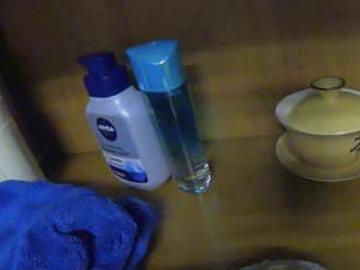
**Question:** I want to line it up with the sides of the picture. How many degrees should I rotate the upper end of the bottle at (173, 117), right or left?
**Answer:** turn it 17 degrees right

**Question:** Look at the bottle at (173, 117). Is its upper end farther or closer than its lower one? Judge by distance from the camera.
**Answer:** closer

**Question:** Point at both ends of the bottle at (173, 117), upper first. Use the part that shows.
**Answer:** (151, 42) and (198, 192)

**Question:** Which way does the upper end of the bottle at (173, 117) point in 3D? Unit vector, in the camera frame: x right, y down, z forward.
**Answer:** (-0.23, -0.82, -0.53)

